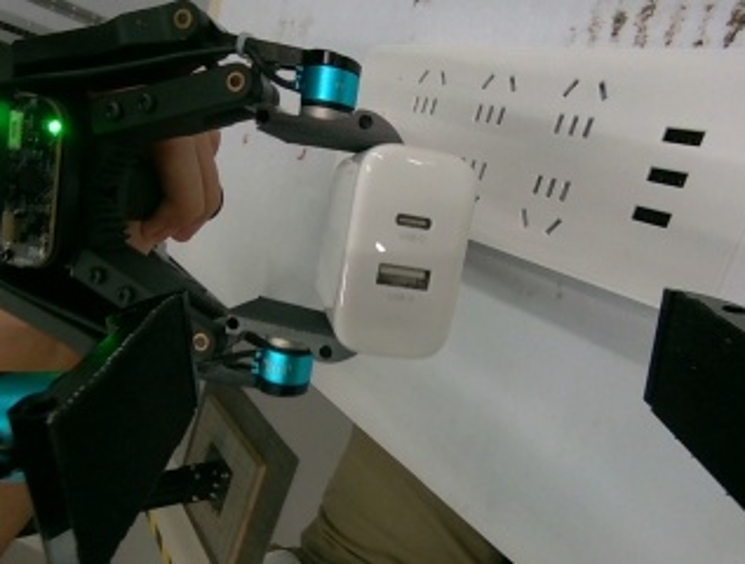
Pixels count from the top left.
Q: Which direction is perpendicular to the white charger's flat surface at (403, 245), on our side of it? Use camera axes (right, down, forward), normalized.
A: (0.09, 0.20, -0.98)
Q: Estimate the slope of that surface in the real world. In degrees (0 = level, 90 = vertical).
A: 55 degrees.
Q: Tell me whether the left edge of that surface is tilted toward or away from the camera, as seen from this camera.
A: Toward.
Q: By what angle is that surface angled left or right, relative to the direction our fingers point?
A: Right by 4 degrees.
